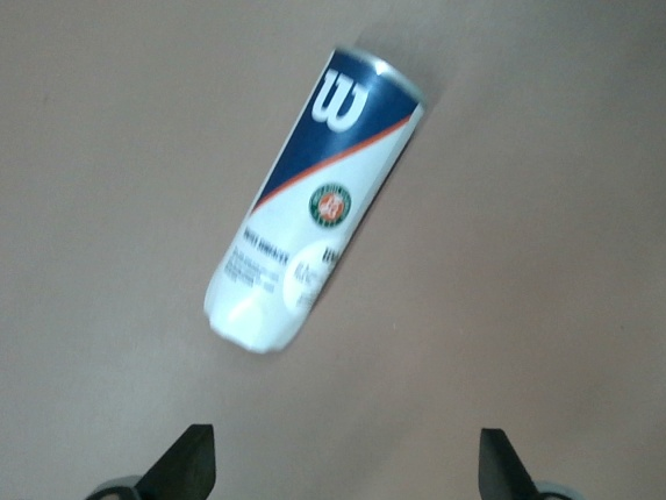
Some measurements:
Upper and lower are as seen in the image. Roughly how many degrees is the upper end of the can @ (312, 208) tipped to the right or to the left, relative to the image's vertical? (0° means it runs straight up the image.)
Right by 28 deg
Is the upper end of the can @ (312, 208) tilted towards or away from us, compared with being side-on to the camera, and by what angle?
Towards by 6 deg
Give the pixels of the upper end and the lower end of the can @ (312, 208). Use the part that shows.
(388, 63) and (240, 345)
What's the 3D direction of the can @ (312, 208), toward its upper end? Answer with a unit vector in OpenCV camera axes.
(0.47, -0.87, -0.15)
